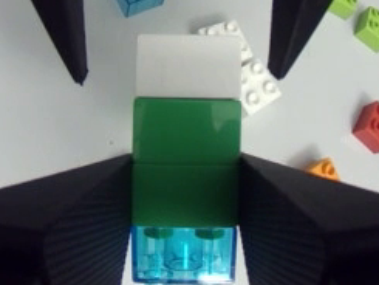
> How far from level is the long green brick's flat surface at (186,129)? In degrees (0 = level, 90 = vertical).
17 deg
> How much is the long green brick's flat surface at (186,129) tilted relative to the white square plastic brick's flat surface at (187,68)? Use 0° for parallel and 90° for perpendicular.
1 deg
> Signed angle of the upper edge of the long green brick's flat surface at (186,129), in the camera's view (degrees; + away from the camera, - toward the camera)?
0
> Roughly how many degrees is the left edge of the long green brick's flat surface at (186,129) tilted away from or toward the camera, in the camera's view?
toward by 1 deg
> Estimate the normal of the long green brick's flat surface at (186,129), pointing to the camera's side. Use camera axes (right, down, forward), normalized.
[0.03, 0.03, -1.00]
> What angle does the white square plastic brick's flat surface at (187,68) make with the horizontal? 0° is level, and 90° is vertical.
18 deg
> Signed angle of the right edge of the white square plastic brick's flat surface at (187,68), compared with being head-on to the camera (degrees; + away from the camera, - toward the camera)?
1
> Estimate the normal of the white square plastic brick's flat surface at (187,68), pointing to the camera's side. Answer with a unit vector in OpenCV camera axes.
[0.03, 0.04, -1.00]
